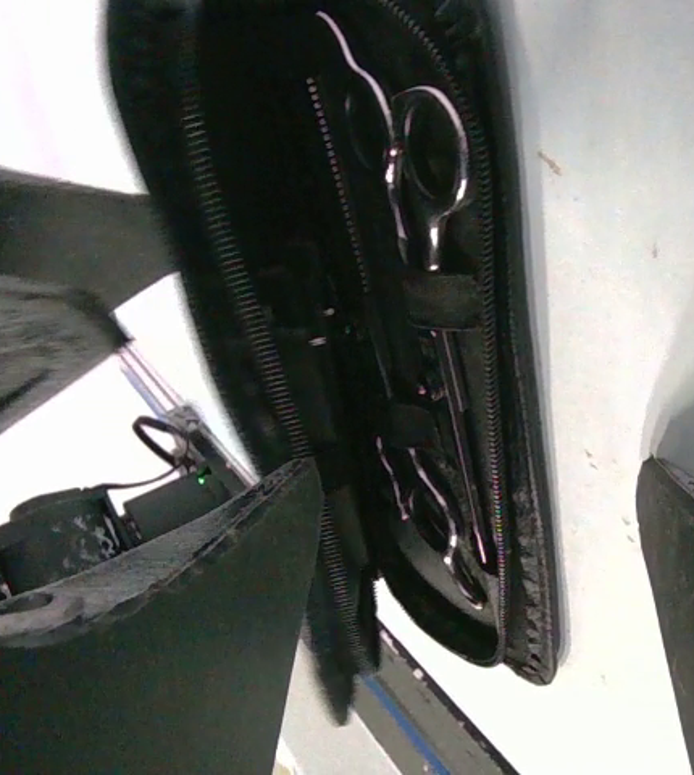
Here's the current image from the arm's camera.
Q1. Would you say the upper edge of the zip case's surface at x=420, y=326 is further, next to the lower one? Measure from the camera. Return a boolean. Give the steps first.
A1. Normal (right, down, forward): x=-0.80, y=0.40, z=-0.45
Result: false

